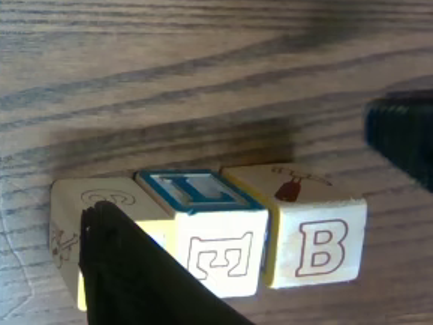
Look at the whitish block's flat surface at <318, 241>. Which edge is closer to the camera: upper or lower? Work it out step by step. Normal (right, down, forward): [0.53, 0.34, -0.77]
Result: the upper edge
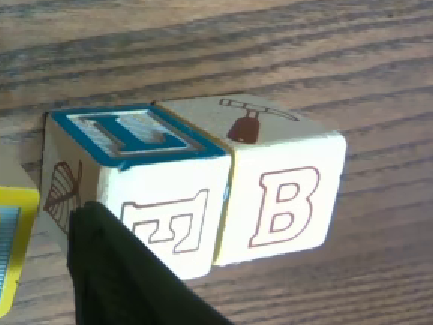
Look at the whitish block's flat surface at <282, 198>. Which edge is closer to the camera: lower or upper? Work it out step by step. Normal (right, down, forward): [0.63, 0.41, -0.66]
Result: the upper edge
